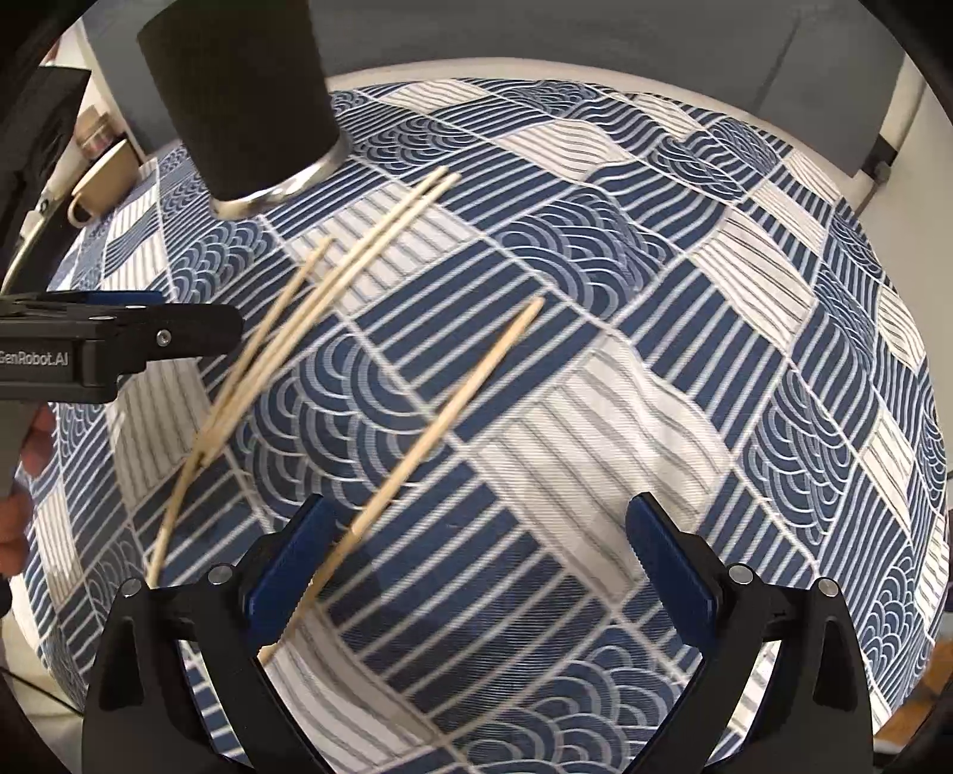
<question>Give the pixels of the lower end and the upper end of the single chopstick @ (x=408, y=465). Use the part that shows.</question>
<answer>(x=279, y=633) and (x=541, y=296)</answer>
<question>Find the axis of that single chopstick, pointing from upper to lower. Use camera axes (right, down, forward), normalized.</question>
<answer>x=-0.58, y=0.74, z=-0.33</answer>
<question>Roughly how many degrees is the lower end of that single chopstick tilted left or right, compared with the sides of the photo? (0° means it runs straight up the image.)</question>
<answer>left by 38°</answer>
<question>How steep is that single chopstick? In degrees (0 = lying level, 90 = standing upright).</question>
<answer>0°</answer>
